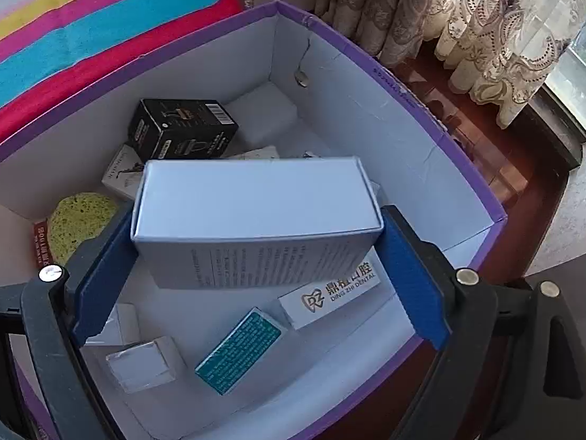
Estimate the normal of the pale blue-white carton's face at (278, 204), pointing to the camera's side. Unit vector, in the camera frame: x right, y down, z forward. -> (0.15, -0.42, -0.90)
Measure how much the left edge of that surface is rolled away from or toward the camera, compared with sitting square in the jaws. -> 3° toward the camera
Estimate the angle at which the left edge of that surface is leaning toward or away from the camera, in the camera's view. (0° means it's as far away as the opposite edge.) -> 7° toward the camera
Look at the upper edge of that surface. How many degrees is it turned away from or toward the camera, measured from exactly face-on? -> 28° away from the camera
